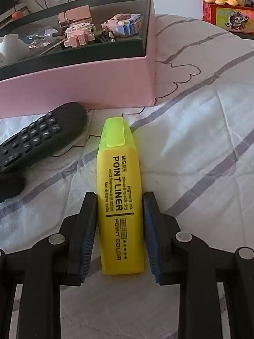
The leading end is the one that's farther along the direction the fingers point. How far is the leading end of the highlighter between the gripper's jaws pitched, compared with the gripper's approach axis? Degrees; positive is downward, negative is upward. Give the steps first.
Ends: upper (115, 117); lower (122, 274)
Axis, lower to upper (right, down, forward): (-0.05, -0.91, 0.41)
Fingers: (-0.04, -0.36, 0.93)
Result: -45

